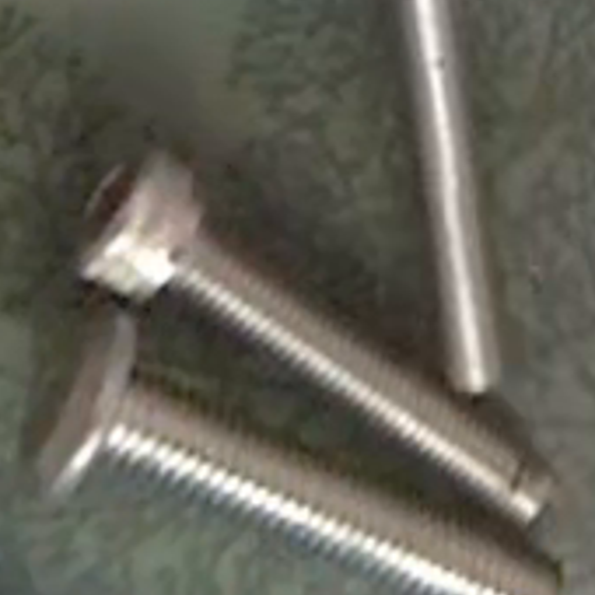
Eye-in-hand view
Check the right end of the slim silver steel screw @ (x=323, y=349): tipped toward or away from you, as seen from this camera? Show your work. Ends: right (x=549, y=503); left (x=100, y=198)
Axis, left to right (right, down, forward): x=0.81, y=0.50, z=0.31
Result: away
